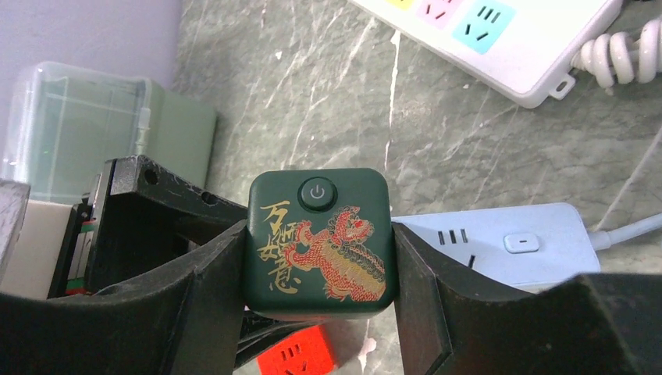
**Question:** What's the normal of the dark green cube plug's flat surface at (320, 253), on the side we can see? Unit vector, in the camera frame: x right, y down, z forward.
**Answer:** [-0.04, -0.33, -0.94]

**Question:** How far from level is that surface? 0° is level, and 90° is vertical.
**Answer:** 41 degrees

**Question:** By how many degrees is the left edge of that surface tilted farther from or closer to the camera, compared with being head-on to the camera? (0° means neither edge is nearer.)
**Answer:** 4 degrees farther

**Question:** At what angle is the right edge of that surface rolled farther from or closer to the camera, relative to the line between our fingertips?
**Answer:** 1 degree closer

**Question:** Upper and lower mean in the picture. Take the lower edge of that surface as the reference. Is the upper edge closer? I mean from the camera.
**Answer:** no

